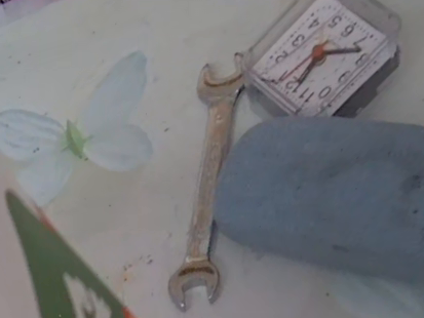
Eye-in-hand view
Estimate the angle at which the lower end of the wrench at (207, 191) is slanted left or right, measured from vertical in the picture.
9 deg left
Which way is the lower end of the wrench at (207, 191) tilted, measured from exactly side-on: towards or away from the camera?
towards the camera
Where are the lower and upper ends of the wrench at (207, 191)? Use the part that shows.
(190, 310) and (228, 55)
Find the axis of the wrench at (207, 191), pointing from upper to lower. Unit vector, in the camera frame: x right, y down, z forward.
x=-0.08, y=0.76, z=-0.65
